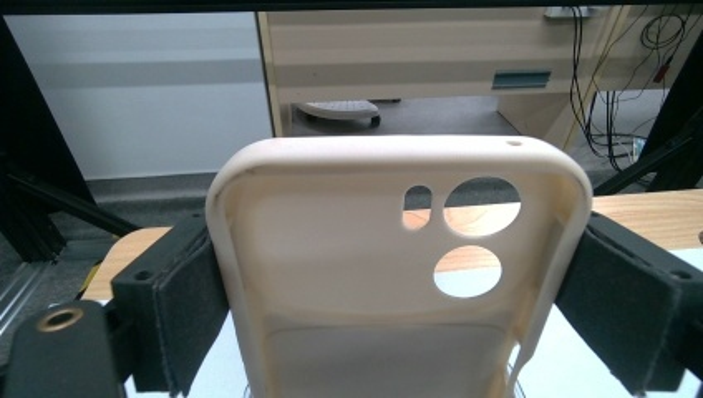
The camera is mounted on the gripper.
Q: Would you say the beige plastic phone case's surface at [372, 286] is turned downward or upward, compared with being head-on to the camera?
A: Downward.
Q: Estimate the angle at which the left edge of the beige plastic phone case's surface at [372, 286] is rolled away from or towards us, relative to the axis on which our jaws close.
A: Towards us by 4°.
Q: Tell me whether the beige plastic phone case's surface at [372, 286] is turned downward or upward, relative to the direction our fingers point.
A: Downward.
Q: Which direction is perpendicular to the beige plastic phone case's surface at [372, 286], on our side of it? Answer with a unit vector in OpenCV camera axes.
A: (0.06, 0.49, -0.87)
